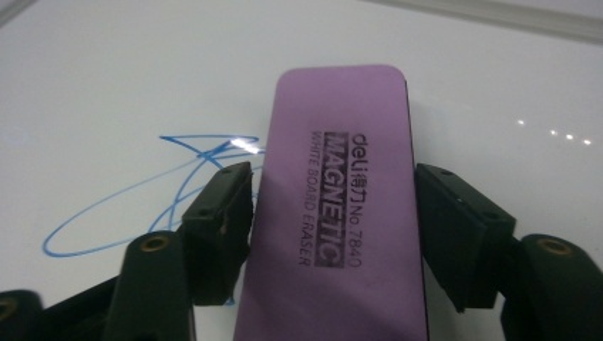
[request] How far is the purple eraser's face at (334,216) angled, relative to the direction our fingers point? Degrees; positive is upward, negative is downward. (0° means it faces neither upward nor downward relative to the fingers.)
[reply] 42
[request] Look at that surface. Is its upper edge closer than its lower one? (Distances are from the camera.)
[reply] no
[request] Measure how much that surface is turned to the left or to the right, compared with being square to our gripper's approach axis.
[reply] left by 12 deg
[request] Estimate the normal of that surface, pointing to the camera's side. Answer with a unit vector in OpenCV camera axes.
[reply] x=-0.14, y=-0.40, z=-0.91
